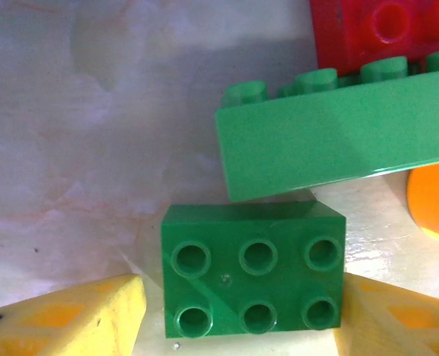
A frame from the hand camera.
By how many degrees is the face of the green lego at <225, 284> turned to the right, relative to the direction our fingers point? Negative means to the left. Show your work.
Normal (right, down, forward): x=0.03, y=0.07, z=-1.00
Fingers: x=0.05, y=-0.49, z=0.87
Result: 5
